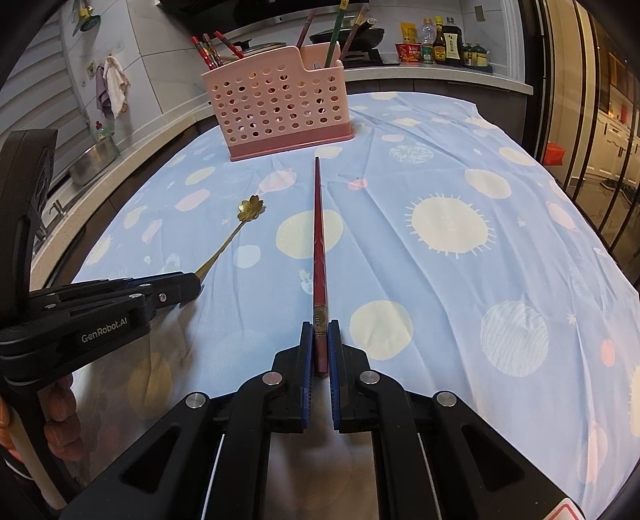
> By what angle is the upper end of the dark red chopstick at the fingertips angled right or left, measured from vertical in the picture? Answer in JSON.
{"direction": "left", "degrees": 1}
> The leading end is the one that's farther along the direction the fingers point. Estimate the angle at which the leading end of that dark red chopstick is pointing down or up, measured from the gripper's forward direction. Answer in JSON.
{"direction": "up", "degrees": 33}
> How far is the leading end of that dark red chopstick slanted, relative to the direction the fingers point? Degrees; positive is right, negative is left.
-2
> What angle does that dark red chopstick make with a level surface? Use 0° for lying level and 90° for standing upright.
1°
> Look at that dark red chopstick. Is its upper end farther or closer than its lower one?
farther
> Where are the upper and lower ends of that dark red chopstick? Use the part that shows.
[317, 156] and [322, 377]
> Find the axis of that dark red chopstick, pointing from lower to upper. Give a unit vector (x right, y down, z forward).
[-0.02, -0.72, 0.70]
